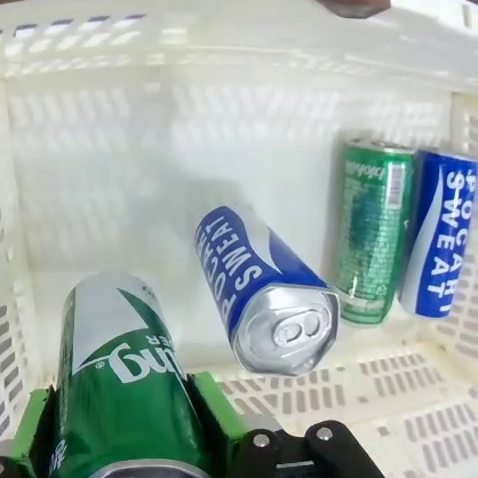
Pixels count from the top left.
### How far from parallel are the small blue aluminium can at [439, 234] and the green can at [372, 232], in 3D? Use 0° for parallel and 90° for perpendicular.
3°

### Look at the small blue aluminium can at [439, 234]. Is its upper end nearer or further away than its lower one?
nearer

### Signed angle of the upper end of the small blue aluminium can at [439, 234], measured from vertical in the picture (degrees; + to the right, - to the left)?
10

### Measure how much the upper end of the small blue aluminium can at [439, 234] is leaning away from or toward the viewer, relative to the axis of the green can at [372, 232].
away from the viewer by 2°

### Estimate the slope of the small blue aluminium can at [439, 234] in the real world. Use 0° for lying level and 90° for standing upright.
0°

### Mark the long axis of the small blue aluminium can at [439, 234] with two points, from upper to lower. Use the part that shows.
[449, 151] and [421, 316]

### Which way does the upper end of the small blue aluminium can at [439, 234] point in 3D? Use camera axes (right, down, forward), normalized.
x=0.06, y=-0.95, z=-0.29

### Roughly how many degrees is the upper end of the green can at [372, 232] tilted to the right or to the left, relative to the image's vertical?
to the right by 6°

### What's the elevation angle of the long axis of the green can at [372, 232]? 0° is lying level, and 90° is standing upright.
0°

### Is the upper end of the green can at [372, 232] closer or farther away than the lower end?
closer

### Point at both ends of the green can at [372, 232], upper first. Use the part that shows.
[378, 141] and [358, 323]

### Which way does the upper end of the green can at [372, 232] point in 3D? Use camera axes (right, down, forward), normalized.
x=0.02, y=-0.95, z=-0.31

